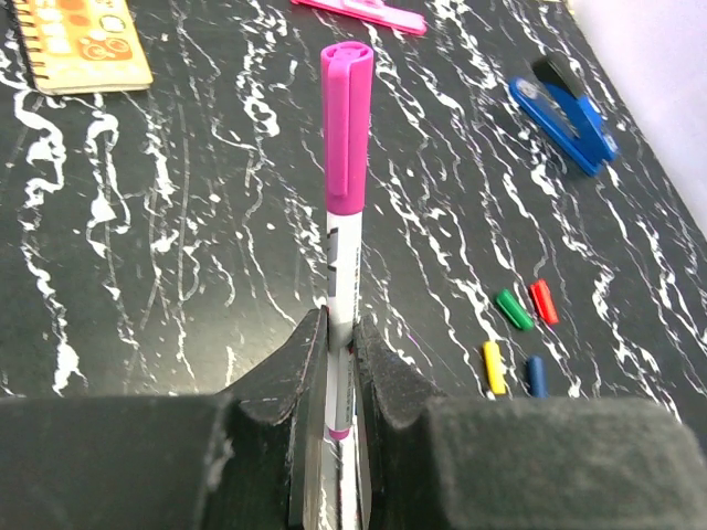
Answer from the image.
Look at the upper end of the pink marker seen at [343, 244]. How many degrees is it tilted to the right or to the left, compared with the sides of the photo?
2° to the right
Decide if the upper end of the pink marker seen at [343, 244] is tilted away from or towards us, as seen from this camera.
Towards us
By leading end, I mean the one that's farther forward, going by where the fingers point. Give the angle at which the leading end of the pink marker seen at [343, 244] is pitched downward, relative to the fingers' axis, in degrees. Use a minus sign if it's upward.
-74
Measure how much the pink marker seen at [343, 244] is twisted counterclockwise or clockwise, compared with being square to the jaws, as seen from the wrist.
2° clockwise
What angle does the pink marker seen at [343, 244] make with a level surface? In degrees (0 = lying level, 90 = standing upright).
53°
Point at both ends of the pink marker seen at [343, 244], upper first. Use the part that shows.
[350, 42] and [337, 438]
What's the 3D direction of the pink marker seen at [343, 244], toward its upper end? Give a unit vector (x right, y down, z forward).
[0.04, -0.83, -0.56]
